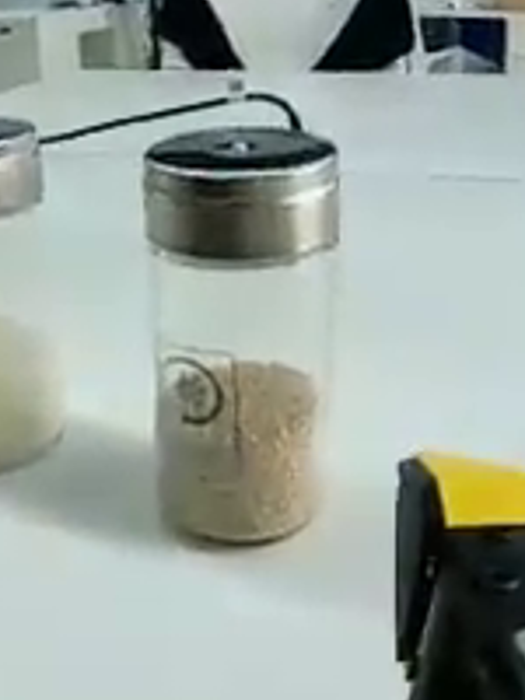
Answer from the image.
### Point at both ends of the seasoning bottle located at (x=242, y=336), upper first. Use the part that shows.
(x=243, y=129) and (x=234, y=541)

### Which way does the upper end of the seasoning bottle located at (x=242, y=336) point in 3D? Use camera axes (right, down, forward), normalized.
x=0.02, y=-0.87, z=-0.49

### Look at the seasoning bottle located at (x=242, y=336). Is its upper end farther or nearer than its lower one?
Nearer

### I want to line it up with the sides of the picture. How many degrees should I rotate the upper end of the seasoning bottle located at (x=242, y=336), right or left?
Turn it 1 deg left

